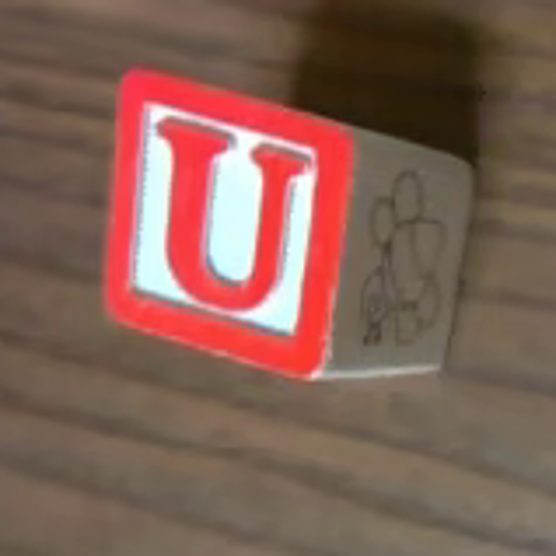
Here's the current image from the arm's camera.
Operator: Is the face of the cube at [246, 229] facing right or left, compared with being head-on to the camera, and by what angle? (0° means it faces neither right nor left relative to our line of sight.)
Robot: 36° left.
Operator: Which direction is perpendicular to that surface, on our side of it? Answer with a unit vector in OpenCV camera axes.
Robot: x=-0.58, y=-0.01, z=-0.82
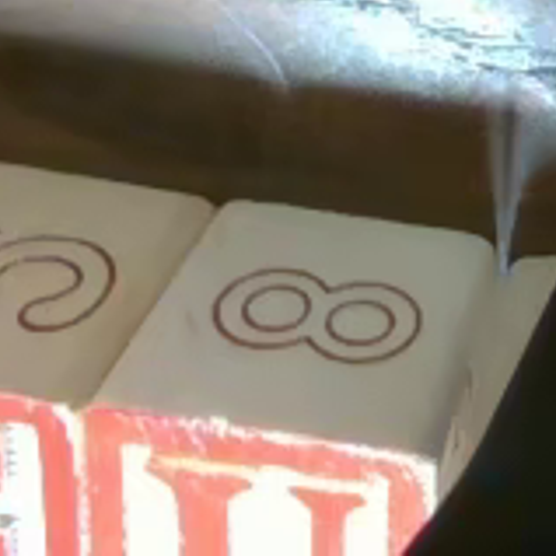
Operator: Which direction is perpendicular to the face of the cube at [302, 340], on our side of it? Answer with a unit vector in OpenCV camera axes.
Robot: x=-0.04, y=-0.77, z=-0.64
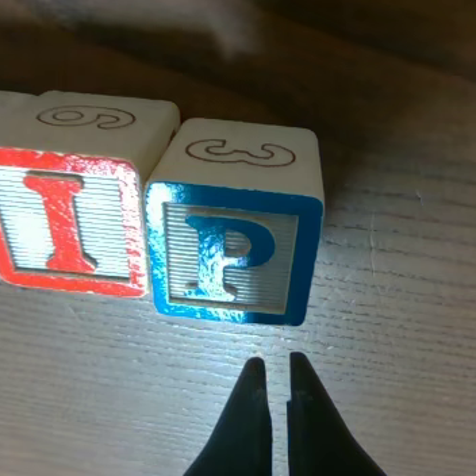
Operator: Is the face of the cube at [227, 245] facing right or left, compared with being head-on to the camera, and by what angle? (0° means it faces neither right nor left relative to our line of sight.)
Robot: 7° left.
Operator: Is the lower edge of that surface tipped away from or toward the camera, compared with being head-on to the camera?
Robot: Away.
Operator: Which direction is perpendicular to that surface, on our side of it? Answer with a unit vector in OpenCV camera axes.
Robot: x=-0.09, y=0.53, z=-0.85
